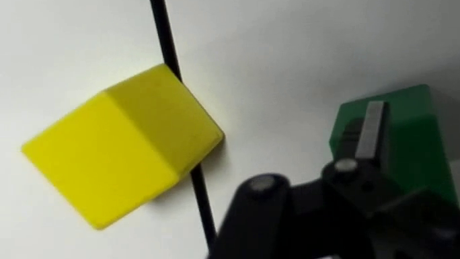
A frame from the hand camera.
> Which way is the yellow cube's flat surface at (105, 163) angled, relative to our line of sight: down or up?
down
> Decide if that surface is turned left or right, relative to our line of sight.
left
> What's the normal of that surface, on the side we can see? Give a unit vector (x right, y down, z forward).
[-0.34, 0.36, -0.87]
